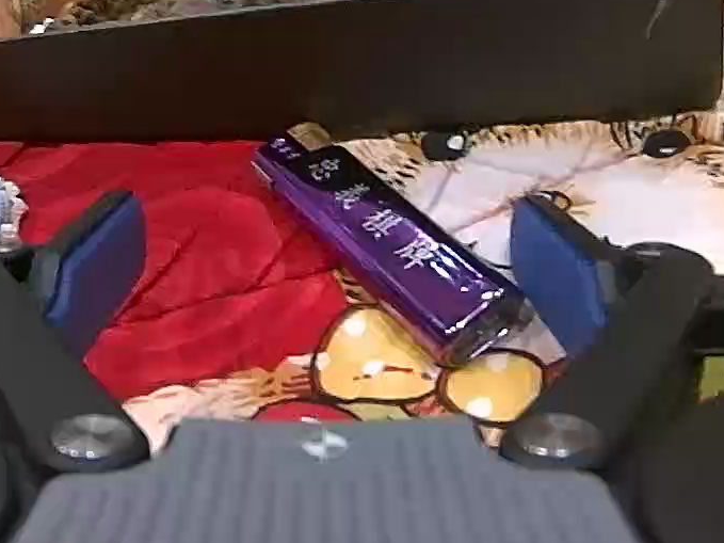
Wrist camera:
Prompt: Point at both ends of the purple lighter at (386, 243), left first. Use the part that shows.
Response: (275, 132) and (499, 350)

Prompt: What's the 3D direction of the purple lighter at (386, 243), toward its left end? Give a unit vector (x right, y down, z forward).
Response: [-0.52, -0.57, 0.64]

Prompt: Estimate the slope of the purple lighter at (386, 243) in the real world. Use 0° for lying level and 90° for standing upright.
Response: 0 degrees.

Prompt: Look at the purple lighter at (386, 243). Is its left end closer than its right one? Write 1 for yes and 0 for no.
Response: 0

